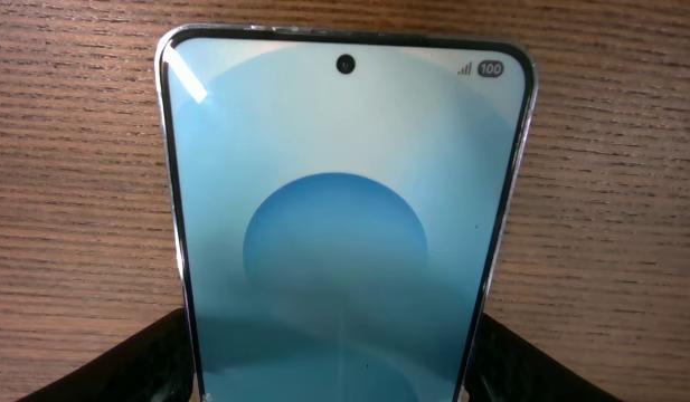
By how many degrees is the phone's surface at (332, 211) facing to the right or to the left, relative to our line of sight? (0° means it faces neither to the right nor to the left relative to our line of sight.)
0 degrees

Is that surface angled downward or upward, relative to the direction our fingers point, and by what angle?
5 degrees up

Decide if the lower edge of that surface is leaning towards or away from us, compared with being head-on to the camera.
away

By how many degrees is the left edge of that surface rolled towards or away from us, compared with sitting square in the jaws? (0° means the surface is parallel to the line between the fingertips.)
0 degrees

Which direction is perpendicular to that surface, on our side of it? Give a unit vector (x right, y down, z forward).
x=0.03, y=0.36, z=-0.93

